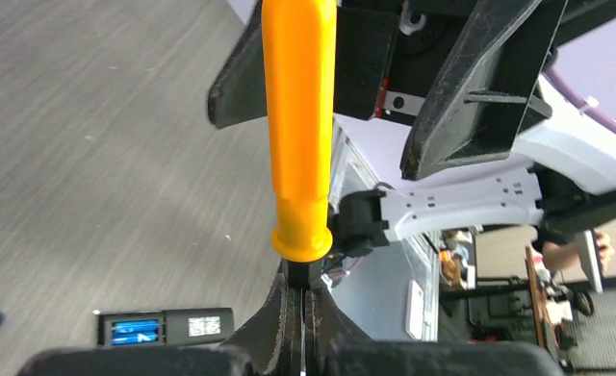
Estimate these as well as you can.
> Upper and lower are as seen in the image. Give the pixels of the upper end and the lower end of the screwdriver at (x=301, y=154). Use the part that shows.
(x=298, y=0) and (x=303, y=288)
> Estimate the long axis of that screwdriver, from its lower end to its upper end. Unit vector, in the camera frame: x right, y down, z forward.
(-0.01, -0.81, -0.58)
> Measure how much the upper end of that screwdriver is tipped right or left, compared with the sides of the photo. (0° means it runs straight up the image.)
left by 1°
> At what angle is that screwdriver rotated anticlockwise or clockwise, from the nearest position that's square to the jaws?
anticlockwise by 1°
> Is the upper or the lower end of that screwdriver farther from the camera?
lower
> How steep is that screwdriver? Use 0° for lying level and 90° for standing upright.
34°
